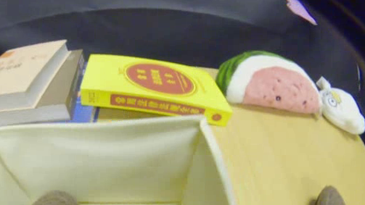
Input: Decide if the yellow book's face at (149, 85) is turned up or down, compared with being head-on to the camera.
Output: up
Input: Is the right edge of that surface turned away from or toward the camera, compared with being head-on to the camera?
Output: away from the camera
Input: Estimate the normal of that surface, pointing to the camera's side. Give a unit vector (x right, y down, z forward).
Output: x=0.29, y=-0.79, z=-0.53
